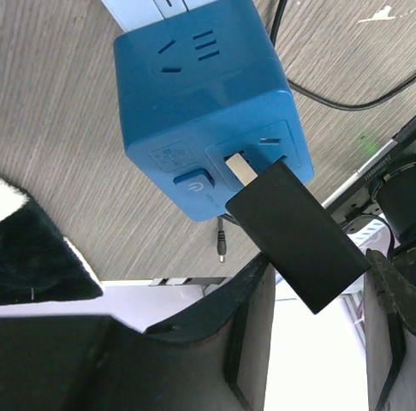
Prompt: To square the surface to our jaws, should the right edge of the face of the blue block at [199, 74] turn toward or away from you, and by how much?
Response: Turn it 8 degrees away from me.

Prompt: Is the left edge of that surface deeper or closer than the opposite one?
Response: Deeper.

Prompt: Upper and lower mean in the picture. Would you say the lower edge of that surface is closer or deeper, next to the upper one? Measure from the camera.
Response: Closer.

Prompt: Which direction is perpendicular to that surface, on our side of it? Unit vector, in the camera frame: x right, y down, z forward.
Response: x=-0.39, y=-0.44, z=-0.81

